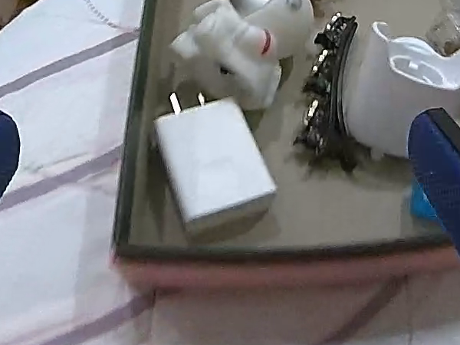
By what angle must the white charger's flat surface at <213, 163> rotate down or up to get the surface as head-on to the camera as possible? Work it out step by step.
Normal (right, down, forward): (0.04, -0.39, -0.92)
Result: Turn it down by 24°.
